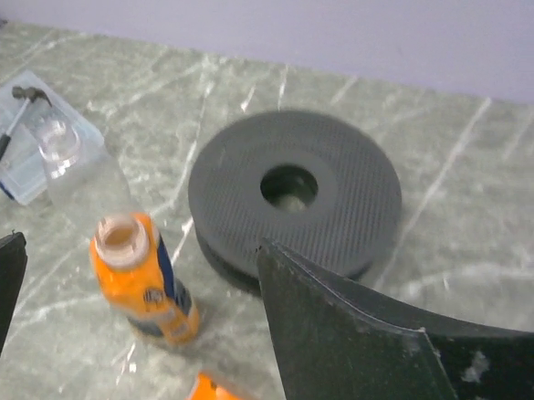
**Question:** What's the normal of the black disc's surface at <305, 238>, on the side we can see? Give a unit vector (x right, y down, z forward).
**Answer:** [0.05, -0.50, -0.87]

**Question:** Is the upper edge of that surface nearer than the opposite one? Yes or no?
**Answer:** No

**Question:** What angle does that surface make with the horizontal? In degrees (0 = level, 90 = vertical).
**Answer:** 0°

